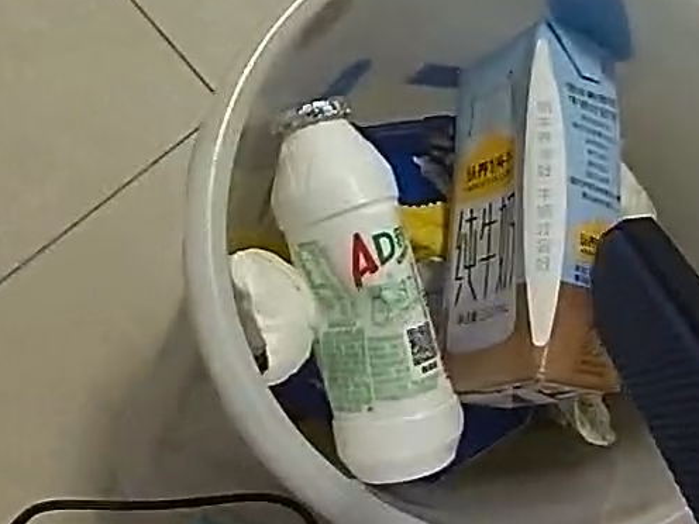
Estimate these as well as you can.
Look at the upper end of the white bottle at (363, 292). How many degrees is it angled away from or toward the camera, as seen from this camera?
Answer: Toward the camera by 4 deg
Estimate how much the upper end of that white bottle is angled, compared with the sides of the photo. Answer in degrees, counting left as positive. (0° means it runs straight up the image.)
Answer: 16
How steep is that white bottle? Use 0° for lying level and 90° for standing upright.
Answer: 6 deg
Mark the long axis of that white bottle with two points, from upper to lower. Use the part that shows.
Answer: (309, 103) and (415, 479)
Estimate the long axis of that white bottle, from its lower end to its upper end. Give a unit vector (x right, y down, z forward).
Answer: x=-0.27, y=-0.96, z=-0.02
